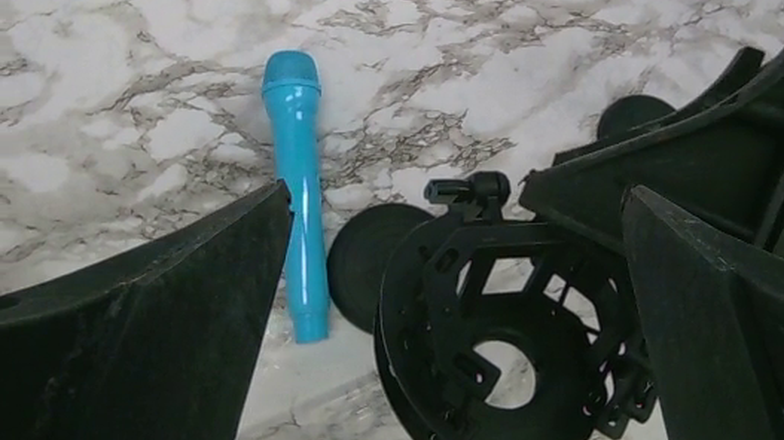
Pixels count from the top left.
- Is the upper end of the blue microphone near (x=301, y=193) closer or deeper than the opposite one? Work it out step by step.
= Ends: upper (x=289, y=50); lower (x=314, y=341)
Axis, lower to upper (right, down, forward): (-0.13, -0.98, 0.12)
Result: Deeper
